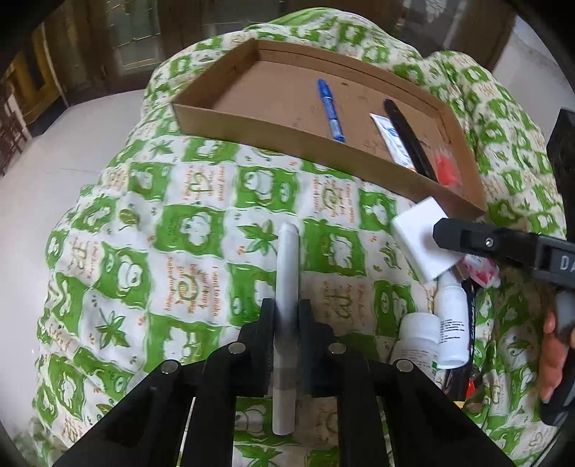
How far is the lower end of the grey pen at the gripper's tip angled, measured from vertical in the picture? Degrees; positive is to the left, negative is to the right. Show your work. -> Ends: lower (282, 435); upper (289, 222)
Result: 2
